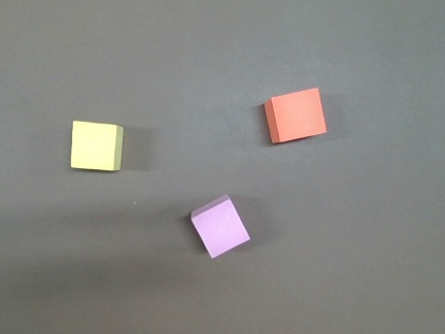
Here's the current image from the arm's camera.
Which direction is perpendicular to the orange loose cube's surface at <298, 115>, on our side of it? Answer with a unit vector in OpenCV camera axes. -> x=0.05, y=0.03, z=-1.00
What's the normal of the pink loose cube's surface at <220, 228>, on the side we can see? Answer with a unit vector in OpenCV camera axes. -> x=0.06, y=0.04, z=-1.00
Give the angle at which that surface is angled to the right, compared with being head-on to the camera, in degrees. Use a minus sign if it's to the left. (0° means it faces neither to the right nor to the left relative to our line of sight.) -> 3
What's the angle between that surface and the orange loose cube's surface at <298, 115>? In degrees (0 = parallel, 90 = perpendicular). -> 1°
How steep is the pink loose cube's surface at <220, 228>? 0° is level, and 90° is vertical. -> 1°
